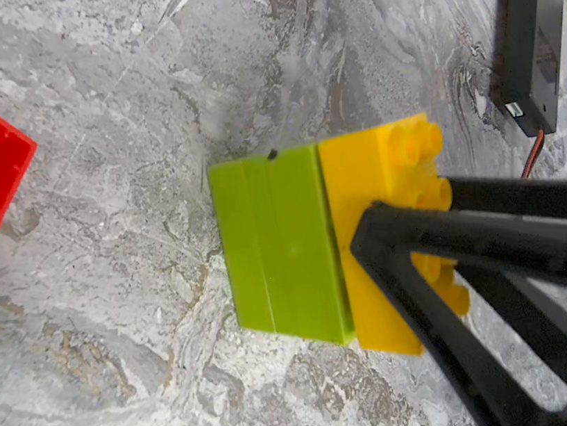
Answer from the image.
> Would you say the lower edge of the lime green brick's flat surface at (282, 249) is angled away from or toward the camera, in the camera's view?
Away
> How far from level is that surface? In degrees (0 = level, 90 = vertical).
80°
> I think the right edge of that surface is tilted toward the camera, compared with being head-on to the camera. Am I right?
Yep
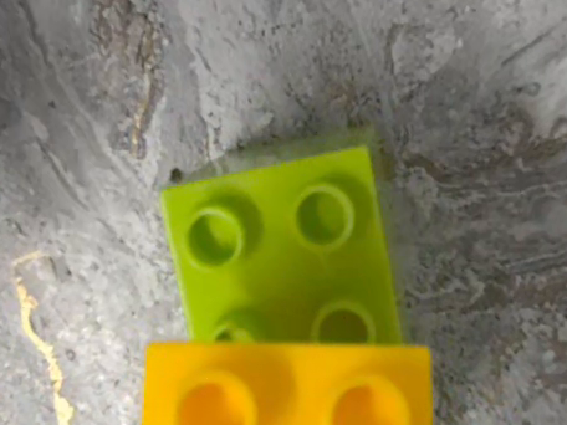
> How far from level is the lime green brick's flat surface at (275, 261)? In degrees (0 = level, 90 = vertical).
7°
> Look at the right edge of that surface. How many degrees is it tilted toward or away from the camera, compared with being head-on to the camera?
Toward by 6°
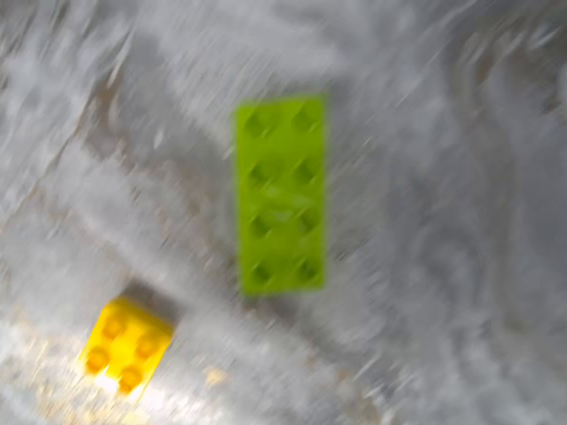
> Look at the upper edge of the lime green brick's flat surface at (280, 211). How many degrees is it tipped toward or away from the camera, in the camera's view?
Away by 2°
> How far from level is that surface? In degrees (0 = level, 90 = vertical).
2°
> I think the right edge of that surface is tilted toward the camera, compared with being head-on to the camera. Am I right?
Nope
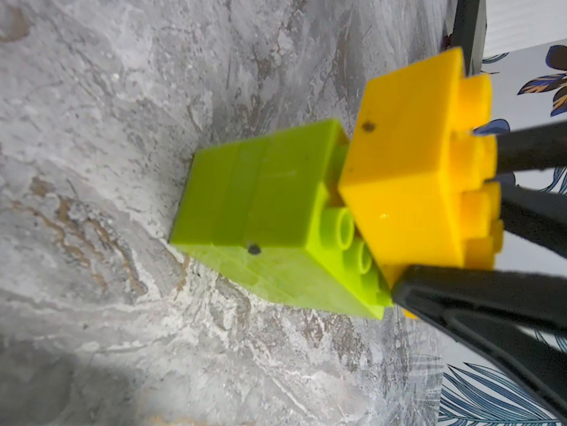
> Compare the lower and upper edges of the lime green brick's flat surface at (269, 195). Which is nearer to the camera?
Lower
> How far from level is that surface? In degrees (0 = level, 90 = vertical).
85°
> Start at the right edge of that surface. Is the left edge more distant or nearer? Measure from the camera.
More distant
